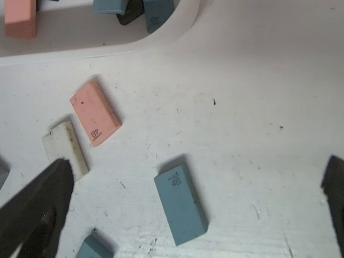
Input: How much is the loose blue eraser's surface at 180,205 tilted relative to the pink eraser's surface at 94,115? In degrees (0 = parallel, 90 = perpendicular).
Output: 1 deg
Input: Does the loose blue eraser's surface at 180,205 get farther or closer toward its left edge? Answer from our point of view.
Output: farther
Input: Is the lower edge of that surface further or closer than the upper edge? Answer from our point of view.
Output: further
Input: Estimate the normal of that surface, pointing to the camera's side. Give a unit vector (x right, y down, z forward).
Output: [-0.32, 0.16, -0.93]
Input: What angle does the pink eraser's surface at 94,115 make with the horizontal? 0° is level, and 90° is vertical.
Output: 0 deg
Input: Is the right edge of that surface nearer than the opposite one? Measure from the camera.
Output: yes
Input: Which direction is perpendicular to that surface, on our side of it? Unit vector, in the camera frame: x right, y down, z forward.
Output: [-0.31, 0.14, -0.94]
